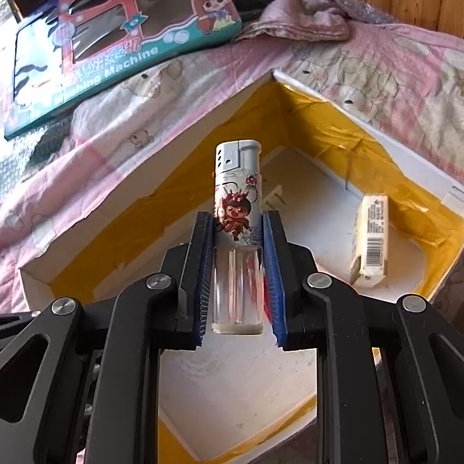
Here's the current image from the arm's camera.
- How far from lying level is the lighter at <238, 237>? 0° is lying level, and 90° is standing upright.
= 6 deg
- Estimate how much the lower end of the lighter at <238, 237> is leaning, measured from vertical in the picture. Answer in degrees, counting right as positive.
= 0
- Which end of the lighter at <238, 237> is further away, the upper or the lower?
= upper
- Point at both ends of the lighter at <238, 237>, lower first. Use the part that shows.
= <238, 334> and <237, 140>
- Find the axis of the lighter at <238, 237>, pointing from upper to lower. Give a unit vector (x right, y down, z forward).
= (-0.01, 0.96, -0.27)
